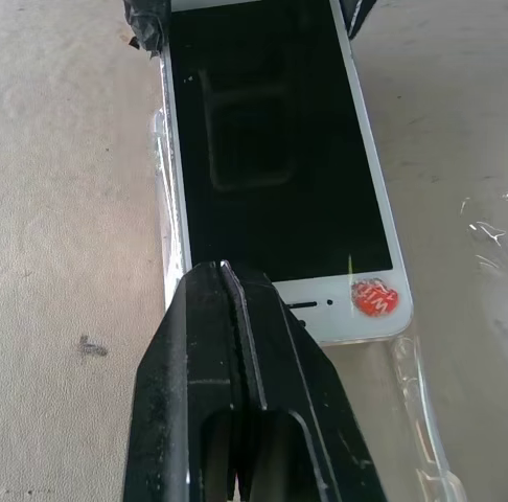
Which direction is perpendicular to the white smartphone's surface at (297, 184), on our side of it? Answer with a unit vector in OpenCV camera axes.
[0.05, -0.26, -0.96]
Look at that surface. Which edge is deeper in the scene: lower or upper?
Upper
